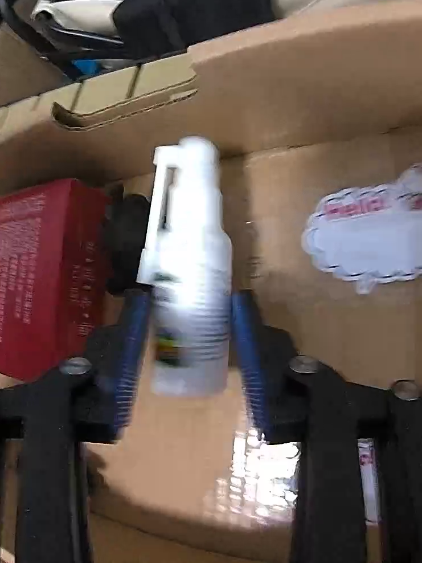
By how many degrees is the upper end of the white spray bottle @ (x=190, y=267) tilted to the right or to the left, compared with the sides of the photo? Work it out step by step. Ends: upper (x=185, y=137); lower (x=194, y=396)
Result: 2° to the left
